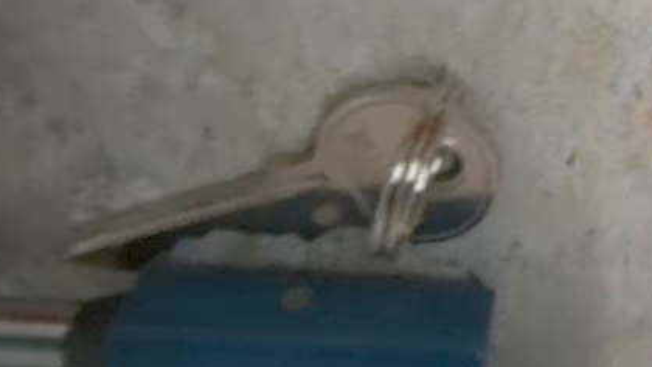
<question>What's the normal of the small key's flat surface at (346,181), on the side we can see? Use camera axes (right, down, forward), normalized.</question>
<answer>[-0.22, 0.64, -0.73]</answer>
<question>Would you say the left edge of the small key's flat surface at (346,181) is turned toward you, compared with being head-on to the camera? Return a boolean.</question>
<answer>false</answer>
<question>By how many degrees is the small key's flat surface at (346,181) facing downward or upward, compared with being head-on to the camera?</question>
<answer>down by 41°</answer>
